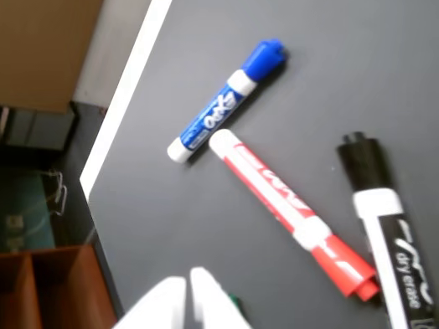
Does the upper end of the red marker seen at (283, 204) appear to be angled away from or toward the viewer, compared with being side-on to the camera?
Away from the viewer.
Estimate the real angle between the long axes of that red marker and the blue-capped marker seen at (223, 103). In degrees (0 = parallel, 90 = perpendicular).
73°.
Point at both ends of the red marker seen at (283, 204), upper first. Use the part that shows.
(214, 133) and (372, 296)
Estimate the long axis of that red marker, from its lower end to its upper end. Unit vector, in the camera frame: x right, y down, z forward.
(-0.53, -0.62, 0.59)
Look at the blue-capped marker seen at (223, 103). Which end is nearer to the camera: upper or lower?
The upper end.
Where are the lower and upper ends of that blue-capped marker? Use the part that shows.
(172, 159) and (280, 41)
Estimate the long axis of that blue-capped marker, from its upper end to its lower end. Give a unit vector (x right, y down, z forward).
(-0.62, 0.57, 0.54)
